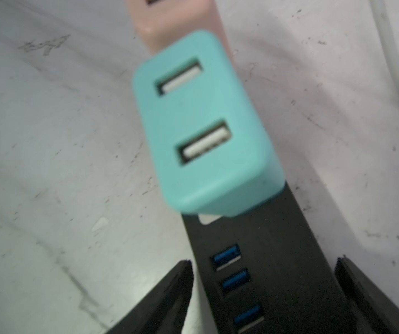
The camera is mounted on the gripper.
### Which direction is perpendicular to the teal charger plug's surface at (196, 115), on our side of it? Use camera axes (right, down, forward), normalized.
(-0.45, -0.23, -0.87)

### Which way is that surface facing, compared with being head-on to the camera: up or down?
Up.

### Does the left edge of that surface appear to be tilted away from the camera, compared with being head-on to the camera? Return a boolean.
True

